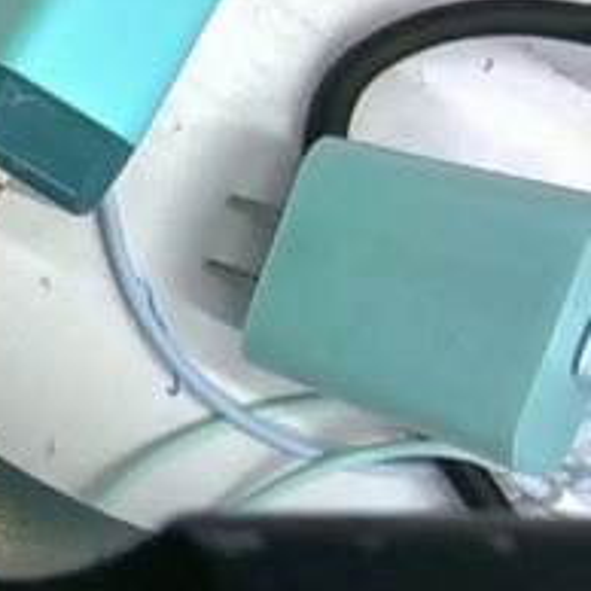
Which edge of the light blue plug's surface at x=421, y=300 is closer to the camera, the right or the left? right
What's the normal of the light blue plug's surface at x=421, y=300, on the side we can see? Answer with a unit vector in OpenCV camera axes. (-0.36, -0.15, -0.92)
